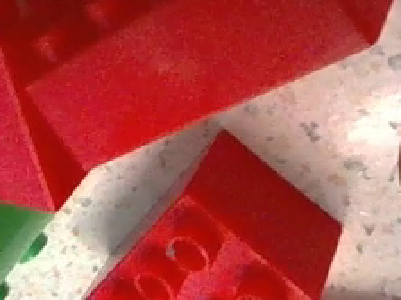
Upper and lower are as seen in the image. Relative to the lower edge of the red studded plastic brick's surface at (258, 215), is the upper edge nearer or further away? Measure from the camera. Further away.
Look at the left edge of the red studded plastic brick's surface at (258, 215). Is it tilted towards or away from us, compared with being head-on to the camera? Towards us.
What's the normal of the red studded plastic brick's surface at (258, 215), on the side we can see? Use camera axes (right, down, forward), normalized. [0.41, -0.43, -0.80]
